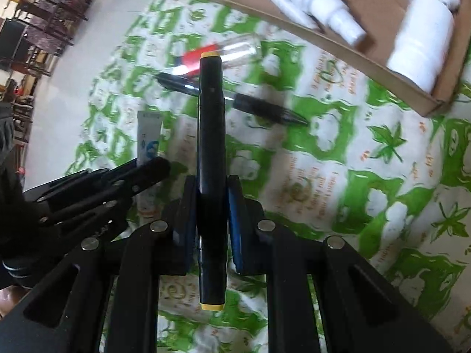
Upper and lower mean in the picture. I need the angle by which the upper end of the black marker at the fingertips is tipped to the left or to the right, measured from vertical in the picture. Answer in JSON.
{"direction": "left", "degrees": 1}

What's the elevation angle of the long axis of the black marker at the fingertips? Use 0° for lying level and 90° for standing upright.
5°

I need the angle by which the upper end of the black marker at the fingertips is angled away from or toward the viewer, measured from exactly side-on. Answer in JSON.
{"direction": "away", "degrees": 6}

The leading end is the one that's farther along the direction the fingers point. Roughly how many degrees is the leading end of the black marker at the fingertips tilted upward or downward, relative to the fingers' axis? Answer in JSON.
{"direction": "up", "degrees": 56}

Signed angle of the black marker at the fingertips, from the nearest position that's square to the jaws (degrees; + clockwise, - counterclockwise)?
-1

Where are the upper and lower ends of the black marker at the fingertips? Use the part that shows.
x=210, y=52 and x=213, y=309

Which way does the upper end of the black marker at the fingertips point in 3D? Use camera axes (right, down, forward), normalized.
[-0.04, -1.00, 0.09]

